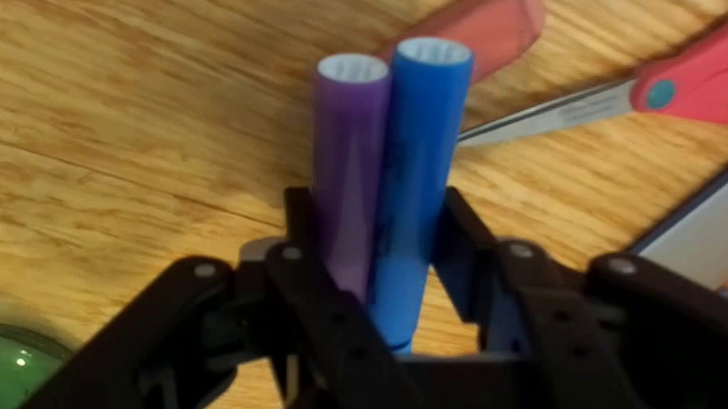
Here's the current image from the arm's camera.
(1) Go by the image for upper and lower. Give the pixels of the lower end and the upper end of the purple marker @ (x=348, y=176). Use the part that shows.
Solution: (x=344, y=300) and (x=353, y=53)
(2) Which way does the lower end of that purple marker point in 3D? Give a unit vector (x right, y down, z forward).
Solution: [-0.05, 0.81, 0.58]
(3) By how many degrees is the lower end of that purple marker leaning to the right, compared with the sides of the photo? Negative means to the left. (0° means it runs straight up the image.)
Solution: -2
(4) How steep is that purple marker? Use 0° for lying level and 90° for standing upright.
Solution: 5°
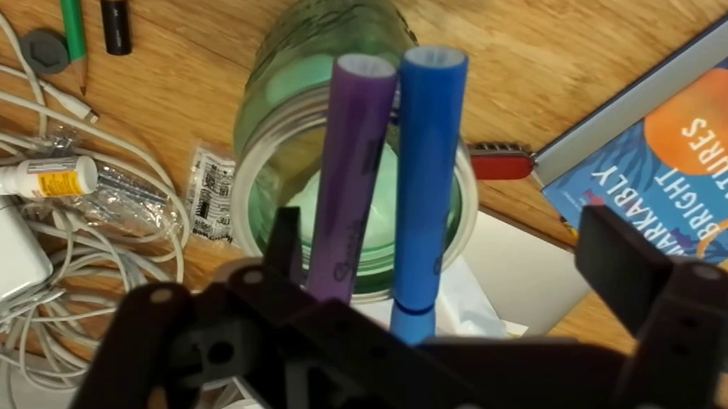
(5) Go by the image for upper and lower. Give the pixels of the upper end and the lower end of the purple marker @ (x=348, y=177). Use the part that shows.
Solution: (x=368, y=55) and (x=328, y=300)
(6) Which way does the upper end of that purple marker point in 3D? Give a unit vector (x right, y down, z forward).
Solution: [0.15, -0.81, -0.56]
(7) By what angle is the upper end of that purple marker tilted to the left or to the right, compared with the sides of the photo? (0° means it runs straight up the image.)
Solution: 9° right
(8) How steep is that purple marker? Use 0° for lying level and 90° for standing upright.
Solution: 2°
